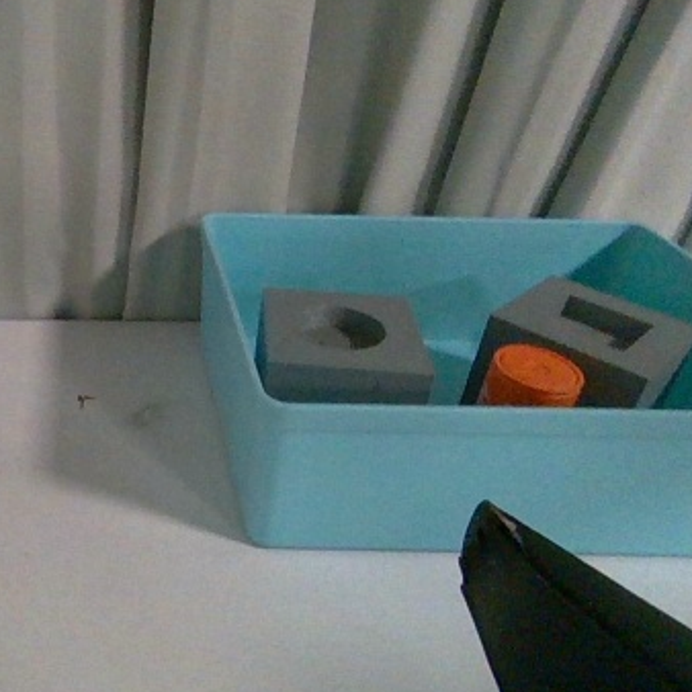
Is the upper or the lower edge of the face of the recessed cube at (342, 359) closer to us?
lower
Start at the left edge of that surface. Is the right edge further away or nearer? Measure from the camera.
further away
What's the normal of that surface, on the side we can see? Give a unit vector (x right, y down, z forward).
x=0.17, y=-0.83, z=-0.54
